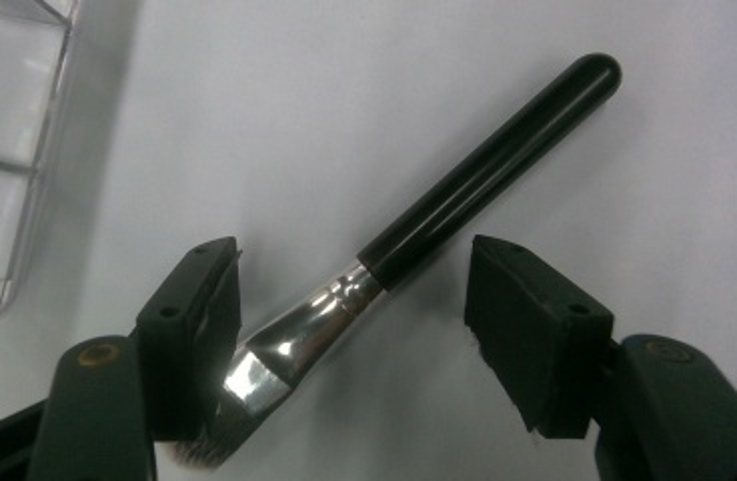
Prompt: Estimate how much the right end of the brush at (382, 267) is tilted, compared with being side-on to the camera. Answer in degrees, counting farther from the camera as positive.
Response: 2

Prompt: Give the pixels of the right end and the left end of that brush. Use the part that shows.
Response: (608, 57) and (174, 458)

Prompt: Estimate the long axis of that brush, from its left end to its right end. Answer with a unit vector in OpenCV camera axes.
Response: [0.73, -0.68, 0.04]

